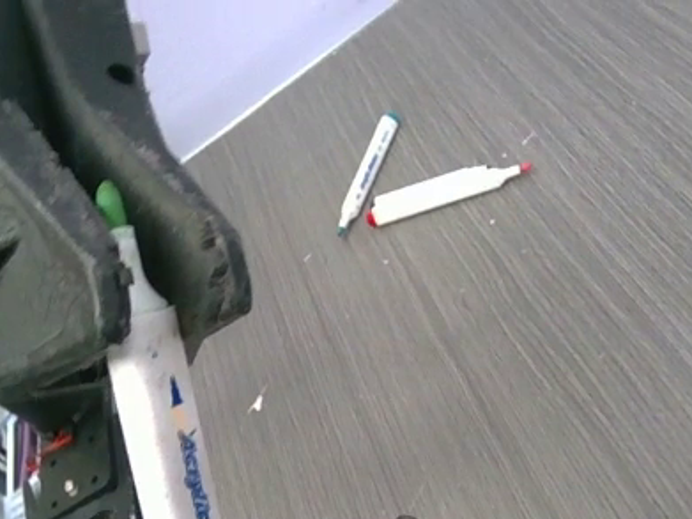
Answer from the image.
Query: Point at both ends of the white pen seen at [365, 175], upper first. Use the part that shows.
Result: [394, 112] and [339, 235]
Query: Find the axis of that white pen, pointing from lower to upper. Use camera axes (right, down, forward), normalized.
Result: (0.35, -0.79, 0.50)
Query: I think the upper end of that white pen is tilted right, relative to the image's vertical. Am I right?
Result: yes
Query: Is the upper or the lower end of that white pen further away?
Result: upper
